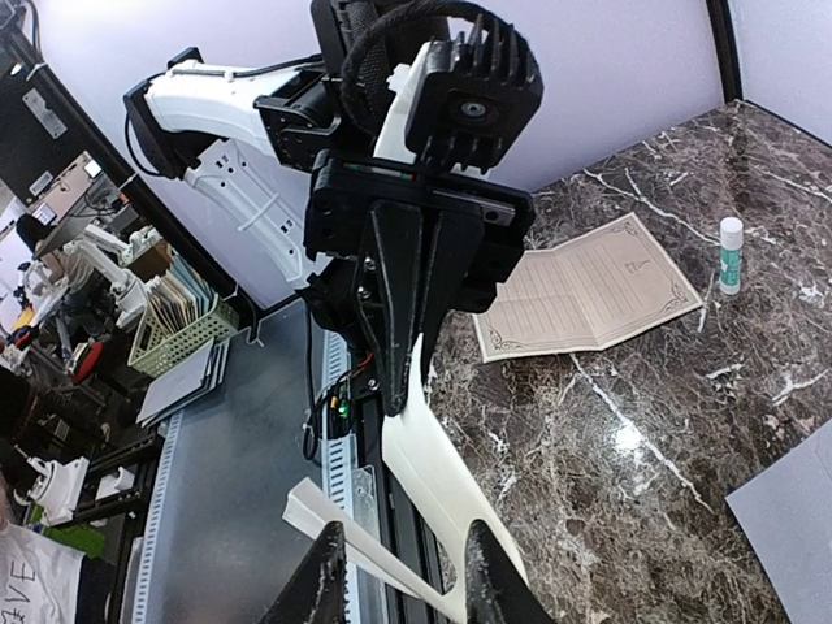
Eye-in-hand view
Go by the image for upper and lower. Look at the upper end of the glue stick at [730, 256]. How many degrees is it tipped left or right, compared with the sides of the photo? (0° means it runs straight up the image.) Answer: 3 deg right
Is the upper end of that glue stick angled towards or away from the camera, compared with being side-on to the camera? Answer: towards
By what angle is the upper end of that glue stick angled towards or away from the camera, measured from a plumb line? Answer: 1 deg away
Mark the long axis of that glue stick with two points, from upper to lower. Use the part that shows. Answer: [732, 217] and [728, 295]
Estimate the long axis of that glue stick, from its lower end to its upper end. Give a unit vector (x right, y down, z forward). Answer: x=-0.43, y=-0.64, z=-0.63
